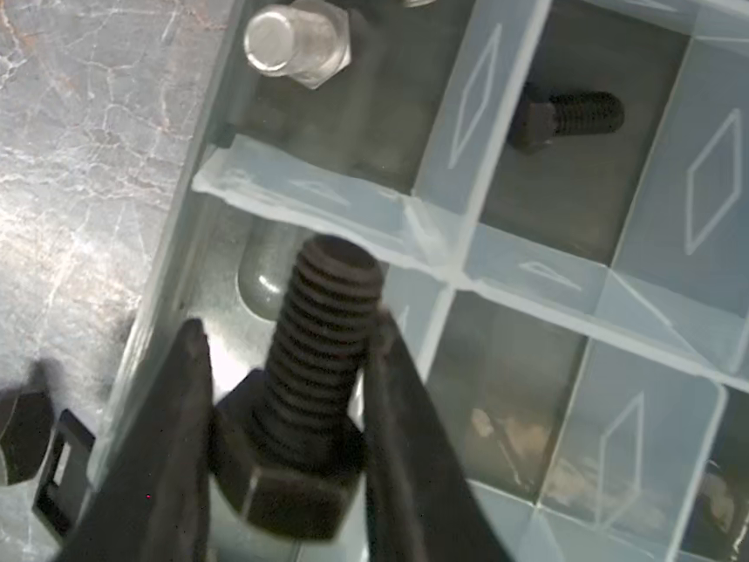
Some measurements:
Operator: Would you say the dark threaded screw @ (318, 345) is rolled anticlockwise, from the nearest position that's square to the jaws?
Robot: No.
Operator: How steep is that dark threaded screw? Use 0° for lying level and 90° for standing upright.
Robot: 8°.
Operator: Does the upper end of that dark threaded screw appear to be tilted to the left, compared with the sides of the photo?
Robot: No.
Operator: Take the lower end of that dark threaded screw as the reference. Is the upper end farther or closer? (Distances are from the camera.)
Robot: Closer.
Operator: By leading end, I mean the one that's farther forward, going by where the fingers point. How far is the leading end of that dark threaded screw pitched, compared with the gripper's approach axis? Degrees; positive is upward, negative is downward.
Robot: 57
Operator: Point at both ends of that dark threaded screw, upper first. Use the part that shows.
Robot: (345, 240) and (286, 465)
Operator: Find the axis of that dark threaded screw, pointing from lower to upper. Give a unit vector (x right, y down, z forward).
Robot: x=0.30, y=-0.93, z=-0.20
